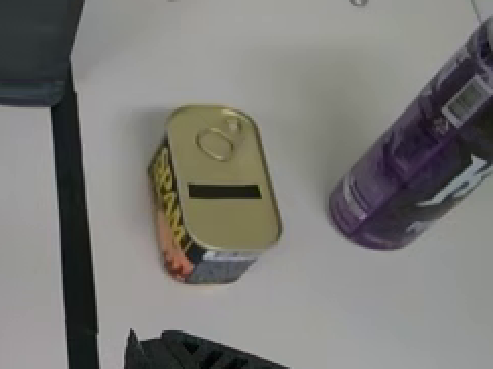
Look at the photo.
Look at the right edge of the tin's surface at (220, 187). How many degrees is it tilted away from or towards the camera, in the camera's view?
Away by 21°.
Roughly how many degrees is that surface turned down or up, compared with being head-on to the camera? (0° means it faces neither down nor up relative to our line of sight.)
Up by 36°.
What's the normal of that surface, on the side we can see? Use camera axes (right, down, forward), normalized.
(0.31, -0.56, -0.77)
